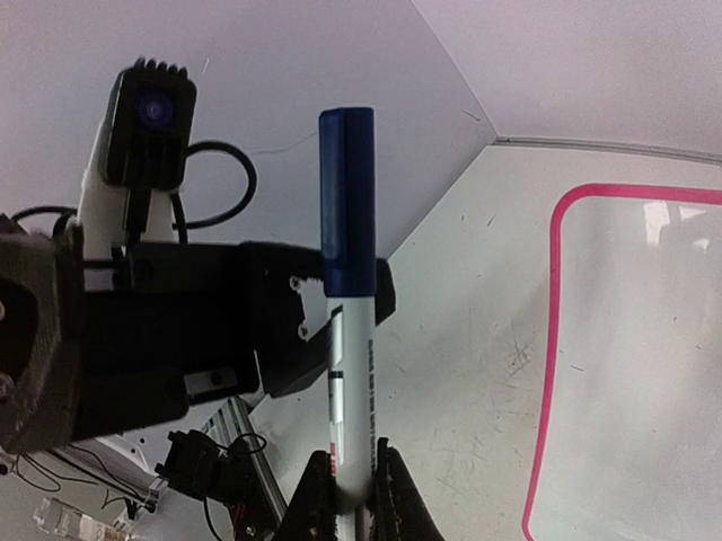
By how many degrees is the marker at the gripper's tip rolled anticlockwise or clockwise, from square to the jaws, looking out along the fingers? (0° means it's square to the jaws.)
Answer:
1 degree anticlockwise
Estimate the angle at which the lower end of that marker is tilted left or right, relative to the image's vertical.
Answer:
1 degree right
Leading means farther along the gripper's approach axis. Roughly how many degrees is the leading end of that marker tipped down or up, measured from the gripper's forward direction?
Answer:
66 degrees up
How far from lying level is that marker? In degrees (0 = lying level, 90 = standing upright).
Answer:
41 degrees
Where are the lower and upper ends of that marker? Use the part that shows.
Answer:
(356, 513) and (347, 107)
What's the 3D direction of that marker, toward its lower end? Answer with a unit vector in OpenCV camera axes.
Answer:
[0.02, 1.00, 0.04]
